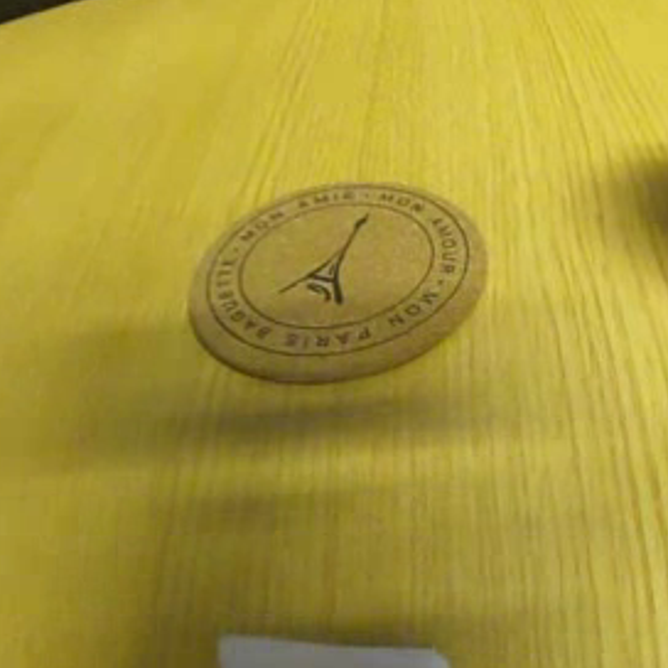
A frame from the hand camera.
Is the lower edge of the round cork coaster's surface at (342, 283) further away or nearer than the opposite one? nearer
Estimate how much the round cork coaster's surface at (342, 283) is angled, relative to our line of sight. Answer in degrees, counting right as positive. -14
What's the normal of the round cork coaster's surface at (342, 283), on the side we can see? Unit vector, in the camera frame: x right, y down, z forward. [-0.18, -0.65, -0.74]
